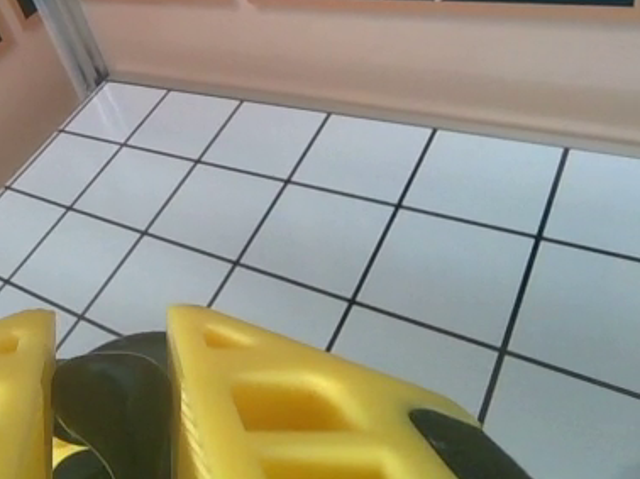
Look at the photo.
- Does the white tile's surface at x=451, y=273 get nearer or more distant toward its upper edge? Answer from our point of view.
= more distant
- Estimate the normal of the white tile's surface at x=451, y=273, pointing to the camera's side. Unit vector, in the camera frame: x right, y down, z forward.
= [-0.15, -0.64, -0.75]
